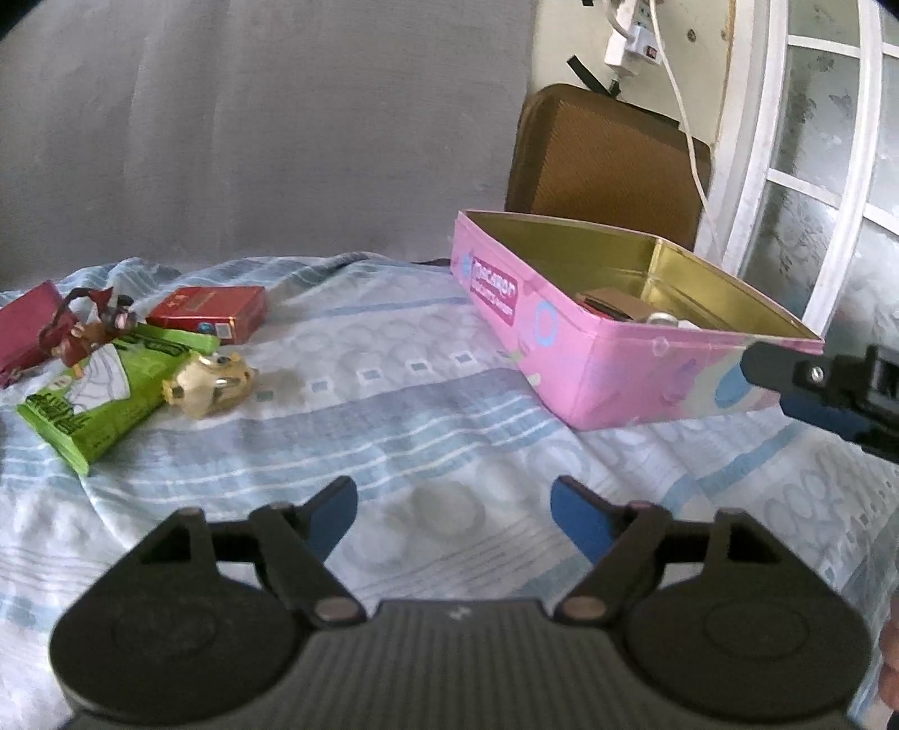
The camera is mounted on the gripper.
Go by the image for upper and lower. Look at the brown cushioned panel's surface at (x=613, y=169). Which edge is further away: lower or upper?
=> The lower edge.
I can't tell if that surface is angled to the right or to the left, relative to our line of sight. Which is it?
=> To the right.
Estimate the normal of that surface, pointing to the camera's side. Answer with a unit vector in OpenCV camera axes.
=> x=0.28, y=0.53, z=-0.80
